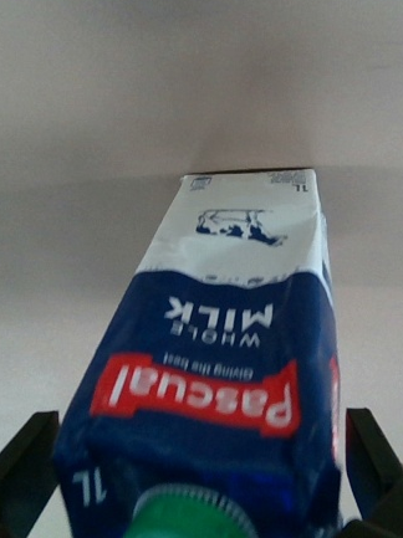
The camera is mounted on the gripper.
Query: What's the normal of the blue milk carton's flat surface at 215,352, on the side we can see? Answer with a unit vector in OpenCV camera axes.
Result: (-0.07, -0.82, -0.56)
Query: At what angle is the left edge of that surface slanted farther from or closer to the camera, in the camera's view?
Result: 5 deg farther from the camera
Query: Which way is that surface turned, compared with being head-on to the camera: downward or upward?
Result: upward
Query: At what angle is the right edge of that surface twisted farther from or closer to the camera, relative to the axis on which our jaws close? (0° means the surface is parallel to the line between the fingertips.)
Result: 1 deg closer to the camera
